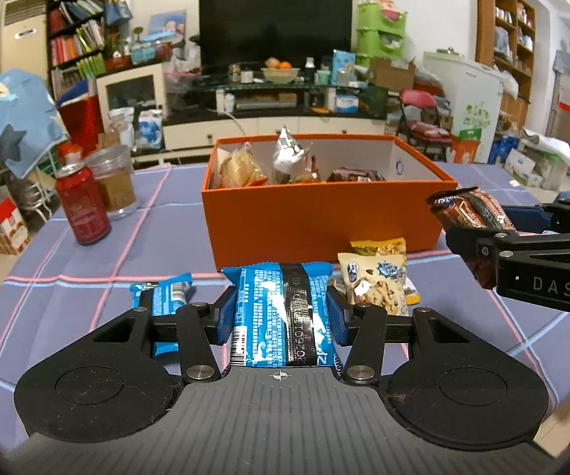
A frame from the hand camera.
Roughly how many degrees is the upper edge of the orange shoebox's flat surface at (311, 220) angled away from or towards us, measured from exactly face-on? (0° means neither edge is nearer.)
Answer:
towards us by 35°
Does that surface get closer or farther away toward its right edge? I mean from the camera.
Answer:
farther away
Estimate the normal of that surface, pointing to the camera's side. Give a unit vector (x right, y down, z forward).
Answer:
[0.13, 0.61, -0.78]
